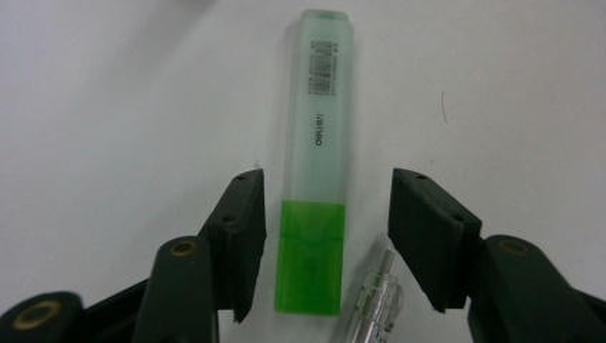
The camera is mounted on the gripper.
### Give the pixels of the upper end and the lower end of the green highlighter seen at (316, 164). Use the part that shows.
(324, 11) and (307, 313)

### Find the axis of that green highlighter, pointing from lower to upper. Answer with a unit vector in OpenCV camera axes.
[0.06, -0.98, 0.17]

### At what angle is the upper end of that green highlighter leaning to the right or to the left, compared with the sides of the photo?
3° right.

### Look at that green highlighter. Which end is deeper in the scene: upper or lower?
Upper.

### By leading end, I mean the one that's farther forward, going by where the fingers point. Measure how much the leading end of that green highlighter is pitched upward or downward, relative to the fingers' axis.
63° up.

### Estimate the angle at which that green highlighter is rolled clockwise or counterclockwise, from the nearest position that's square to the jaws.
4° CW.

